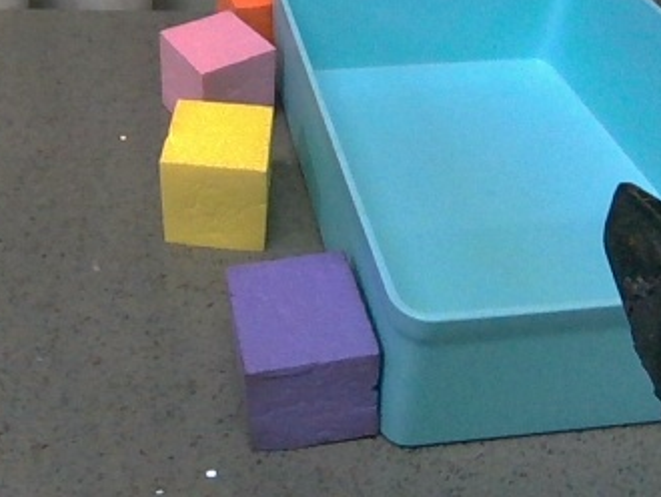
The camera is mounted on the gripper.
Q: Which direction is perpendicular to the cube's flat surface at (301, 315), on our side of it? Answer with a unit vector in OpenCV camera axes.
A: x=0.07, y=-0.68, z=-0.73
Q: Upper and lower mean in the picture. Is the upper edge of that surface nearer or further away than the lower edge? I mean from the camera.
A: further away
